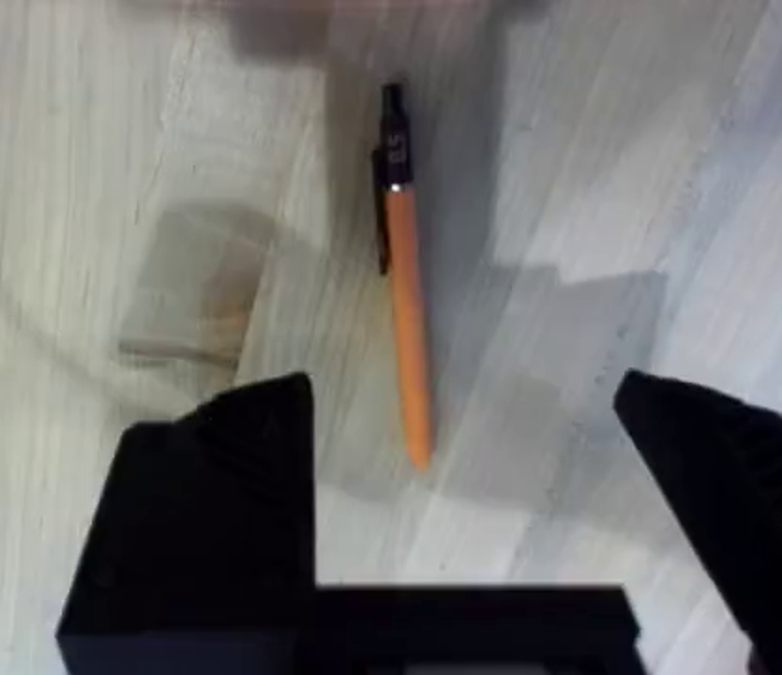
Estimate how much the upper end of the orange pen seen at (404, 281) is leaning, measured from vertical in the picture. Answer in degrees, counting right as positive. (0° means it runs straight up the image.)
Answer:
-5
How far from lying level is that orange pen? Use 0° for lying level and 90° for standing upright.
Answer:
0°.
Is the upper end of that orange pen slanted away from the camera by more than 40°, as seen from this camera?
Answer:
No.
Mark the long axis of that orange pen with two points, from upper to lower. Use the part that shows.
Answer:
(386, 84) and (422, 469)
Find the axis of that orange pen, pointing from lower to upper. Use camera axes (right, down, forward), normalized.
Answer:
[-0.10, -0.92, -0.38]
